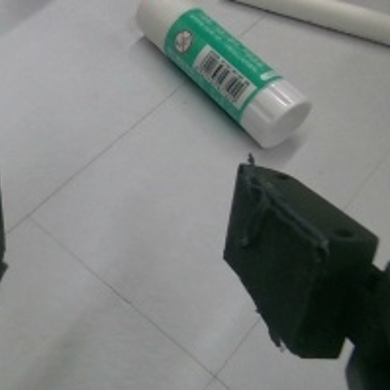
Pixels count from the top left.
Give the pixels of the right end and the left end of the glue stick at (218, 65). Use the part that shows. (294, 128) and (140, 2)
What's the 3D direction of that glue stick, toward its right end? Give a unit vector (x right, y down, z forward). [0.63, 0.68, -0.37]
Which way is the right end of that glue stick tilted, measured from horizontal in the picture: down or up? Down
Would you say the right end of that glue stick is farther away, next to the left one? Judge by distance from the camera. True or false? False
